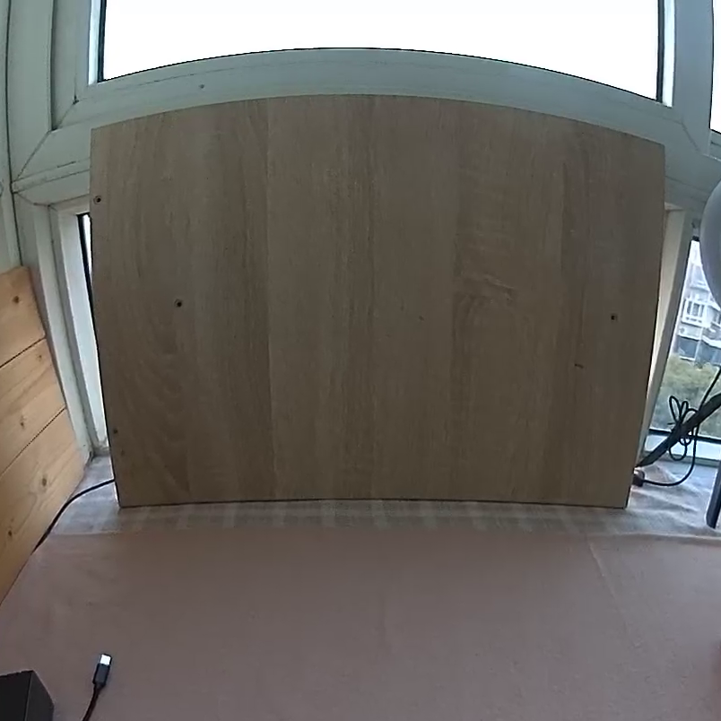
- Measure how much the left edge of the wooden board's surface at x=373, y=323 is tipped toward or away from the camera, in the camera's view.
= toward by 2°
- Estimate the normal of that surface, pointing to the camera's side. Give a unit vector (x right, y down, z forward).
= [0.01, 0.13, -0.99]
